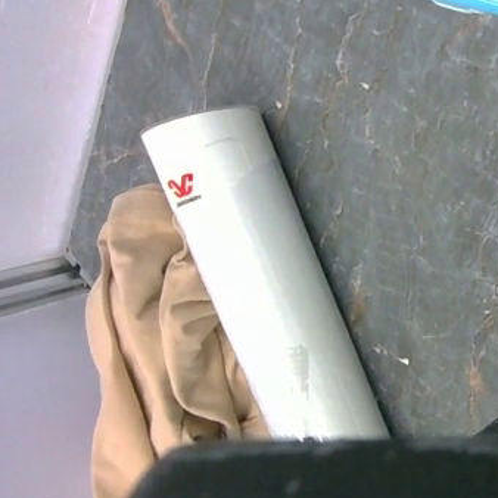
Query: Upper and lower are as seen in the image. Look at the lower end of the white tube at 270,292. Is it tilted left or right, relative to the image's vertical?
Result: Right.
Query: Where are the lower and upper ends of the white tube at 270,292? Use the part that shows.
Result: 341,459 and 195,113
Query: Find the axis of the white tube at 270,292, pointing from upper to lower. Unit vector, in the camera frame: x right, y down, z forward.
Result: (0.35, 0.94, -0.02)
